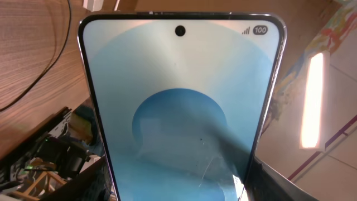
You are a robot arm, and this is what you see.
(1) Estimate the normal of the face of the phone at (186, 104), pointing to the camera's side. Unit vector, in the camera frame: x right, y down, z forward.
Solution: [-0.03, 0.43, -0.90]
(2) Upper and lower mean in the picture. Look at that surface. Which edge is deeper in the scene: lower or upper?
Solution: The lower edge.
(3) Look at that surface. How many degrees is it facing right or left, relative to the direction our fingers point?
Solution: Left by 2°.
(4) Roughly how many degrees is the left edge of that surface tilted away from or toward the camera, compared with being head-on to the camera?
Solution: 0°.
